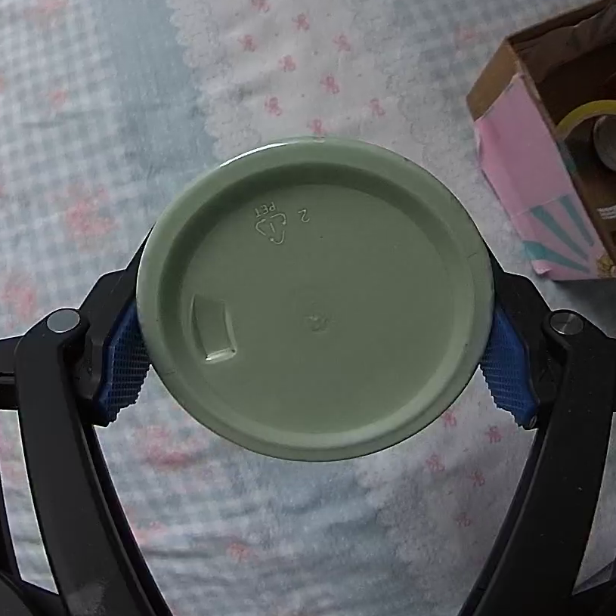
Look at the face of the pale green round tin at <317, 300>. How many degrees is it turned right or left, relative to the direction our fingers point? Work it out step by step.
Normal (right, down, forward): (0.00, 0.31, -0.95)
Fingers: (0.01, -0.64, 0.77)
Result: 0 degrees
